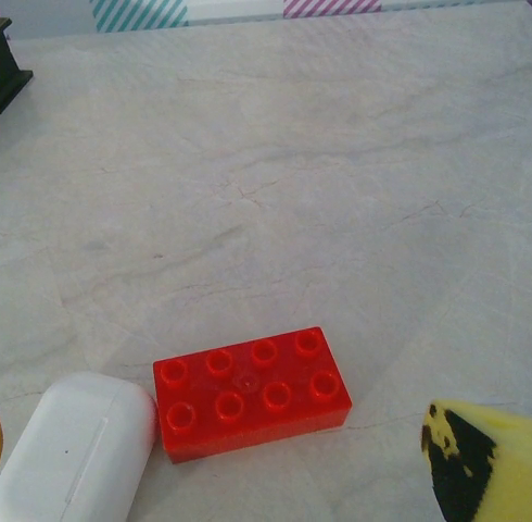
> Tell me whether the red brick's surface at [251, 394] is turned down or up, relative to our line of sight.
Up
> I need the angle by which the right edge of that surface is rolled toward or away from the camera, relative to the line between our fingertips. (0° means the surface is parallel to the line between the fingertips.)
6 deg toward the camera
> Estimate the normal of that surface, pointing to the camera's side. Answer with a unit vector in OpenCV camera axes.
[0.00, -0.51, -0.86]
